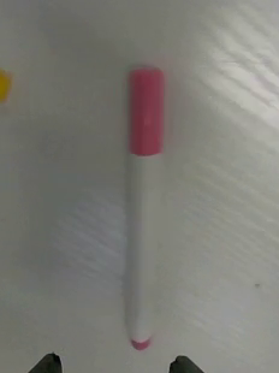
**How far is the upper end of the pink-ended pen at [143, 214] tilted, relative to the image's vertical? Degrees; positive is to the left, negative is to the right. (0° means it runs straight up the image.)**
-3

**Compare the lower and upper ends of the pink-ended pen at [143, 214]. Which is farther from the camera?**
The lower end

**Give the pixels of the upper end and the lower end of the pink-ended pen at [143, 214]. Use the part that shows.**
[149, 67] and [137, 349]

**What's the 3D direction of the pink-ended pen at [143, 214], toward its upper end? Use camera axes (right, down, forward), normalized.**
[0.03, -0.96, -0.29]

